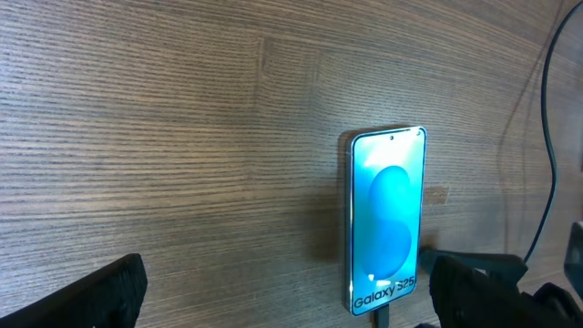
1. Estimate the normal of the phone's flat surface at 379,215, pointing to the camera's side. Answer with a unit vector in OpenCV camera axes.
x=0.42, y=0.18, z=-0.89
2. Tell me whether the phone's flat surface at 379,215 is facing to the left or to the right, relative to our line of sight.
right
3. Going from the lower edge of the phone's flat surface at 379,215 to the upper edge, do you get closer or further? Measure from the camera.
closer
